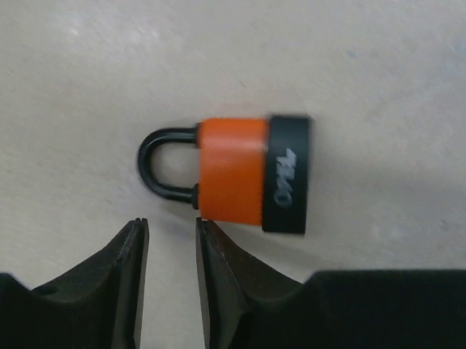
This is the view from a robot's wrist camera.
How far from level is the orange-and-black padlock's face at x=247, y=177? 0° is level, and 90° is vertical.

5 degrees.

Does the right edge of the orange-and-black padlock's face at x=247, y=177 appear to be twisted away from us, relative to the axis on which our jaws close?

Nope.

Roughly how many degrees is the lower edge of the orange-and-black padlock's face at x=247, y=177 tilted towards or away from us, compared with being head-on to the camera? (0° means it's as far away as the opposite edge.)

Away from us by 17 degrees.

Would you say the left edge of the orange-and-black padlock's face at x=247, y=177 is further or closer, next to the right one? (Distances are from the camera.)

Further.

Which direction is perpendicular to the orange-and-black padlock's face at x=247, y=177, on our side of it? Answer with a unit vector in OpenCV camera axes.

[-0.19, 0.28, -0.94]

